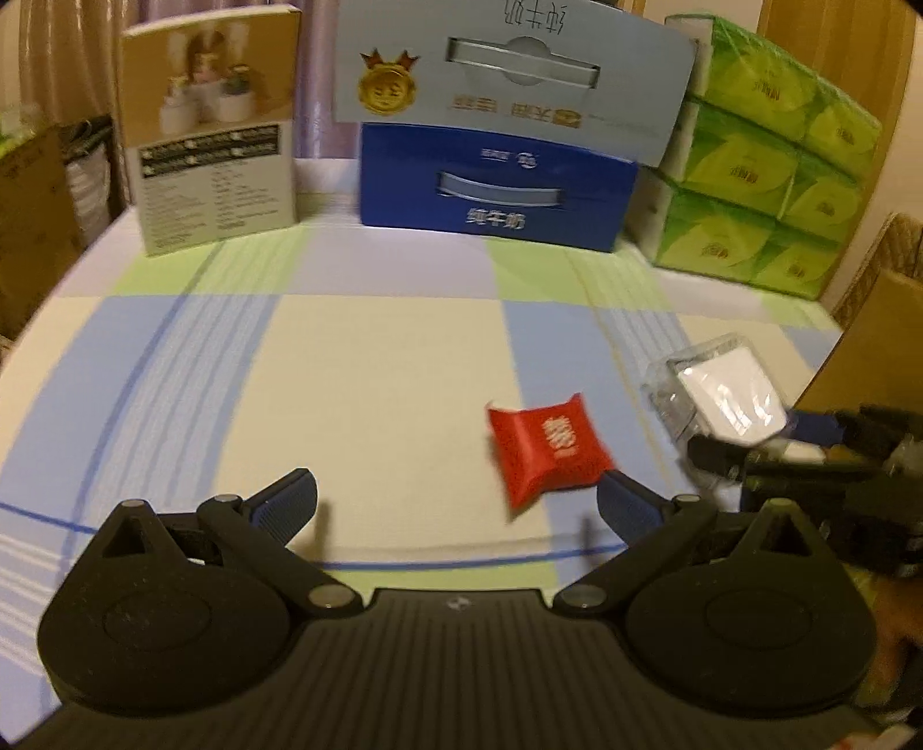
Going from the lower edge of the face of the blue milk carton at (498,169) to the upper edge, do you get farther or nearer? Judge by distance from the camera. Nearer
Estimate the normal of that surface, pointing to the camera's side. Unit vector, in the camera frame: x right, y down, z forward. (0.07, 0.69, -0.72)
